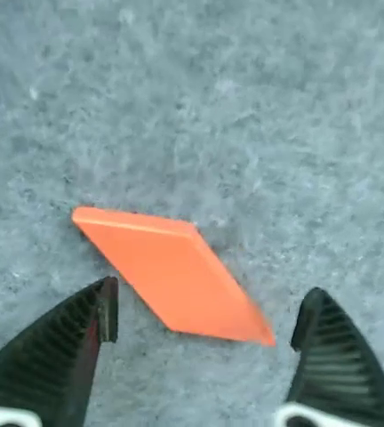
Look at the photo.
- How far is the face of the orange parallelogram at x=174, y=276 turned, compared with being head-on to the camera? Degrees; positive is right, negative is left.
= 3
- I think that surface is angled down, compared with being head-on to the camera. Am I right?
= yes
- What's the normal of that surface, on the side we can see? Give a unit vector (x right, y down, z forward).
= x=0.09, y=0.37, z=-0.93
